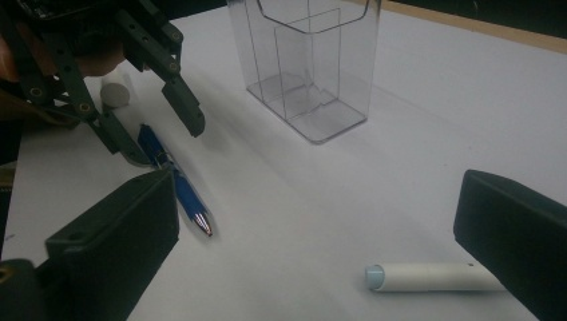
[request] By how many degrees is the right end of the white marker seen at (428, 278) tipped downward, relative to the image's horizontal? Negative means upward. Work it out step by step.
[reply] Ends: right (501, 277); left (366, 278)
Result: -1
